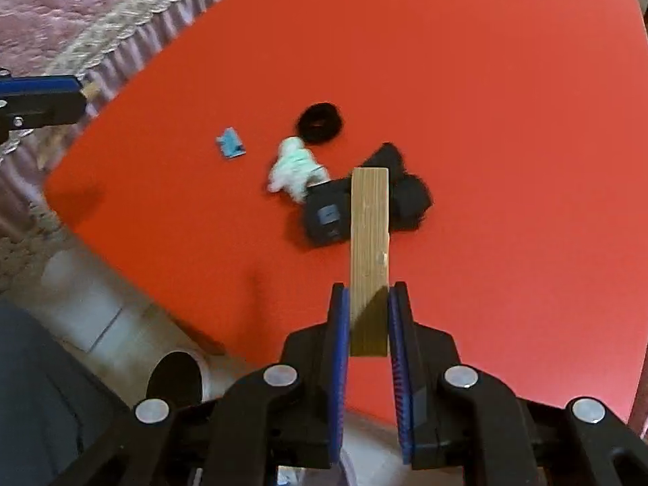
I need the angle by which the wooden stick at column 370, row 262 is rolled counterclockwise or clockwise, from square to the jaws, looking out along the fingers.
0 degrees
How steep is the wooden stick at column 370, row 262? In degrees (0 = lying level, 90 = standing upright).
20 degrees
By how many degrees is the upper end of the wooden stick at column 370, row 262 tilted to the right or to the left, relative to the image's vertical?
0 degrees
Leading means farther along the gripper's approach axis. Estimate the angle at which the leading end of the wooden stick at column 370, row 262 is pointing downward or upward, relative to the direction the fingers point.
up by 60 degrees
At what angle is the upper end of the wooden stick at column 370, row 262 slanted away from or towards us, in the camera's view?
away by 6 degrees
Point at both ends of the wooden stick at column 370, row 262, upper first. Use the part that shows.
column 369, row 168 and column 370, row 356
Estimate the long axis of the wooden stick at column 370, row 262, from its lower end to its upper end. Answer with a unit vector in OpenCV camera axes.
(0.02, -0.99, 0.14)
